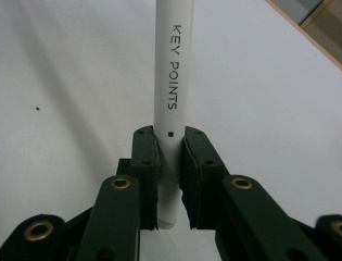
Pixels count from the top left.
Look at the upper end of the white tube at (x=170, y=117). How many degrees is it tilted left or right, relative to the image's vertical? 0°
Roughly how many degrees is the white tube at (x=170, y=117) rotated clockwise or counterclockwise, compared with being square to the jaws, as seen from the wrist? counterclockwise by 3°
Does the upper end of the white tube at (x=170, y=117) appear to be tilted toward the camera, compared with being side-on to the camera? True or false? true
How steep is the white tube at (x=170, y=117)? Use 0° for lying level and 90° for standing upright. 55°
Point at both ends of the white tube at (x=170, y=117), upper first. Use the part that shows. (x=171, y=0) and (x=169, y=228)
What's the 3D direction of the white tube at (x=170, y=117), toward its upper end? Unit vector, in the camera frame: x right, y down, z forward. x=0.01, y=-0.90, z=-0.44
